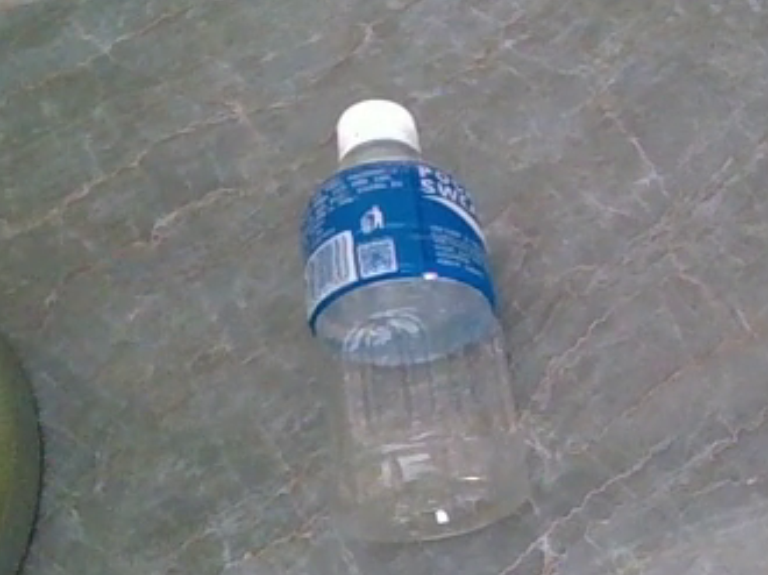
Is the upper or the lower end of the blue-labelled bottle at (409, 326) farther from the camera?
Upper.

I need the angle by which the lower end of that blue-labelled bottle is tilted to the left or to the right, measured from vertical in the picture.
11° right.

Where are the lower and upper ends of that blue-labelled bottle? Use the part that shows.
(451, 537) and (365, 101)

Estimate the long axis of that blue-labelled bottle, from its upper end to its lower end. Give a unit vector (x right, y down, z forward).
[0.15, 0.86, -0.49]

